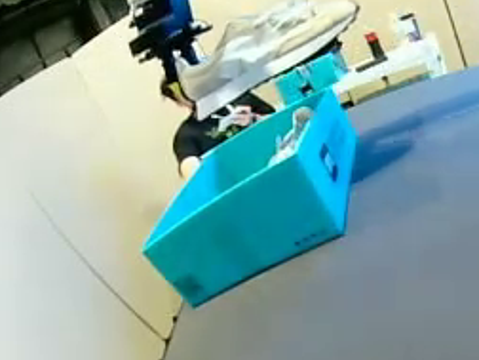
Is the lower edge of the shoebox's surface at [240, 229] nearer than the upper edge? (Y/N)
N
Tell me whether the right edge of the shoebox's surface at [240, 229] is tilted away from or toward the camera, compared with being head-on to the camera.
Toward.
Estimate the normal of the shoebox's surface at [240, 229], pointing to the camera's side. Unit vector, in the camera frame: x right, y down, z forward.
x=-0.24, y=0.47, z=-0.85
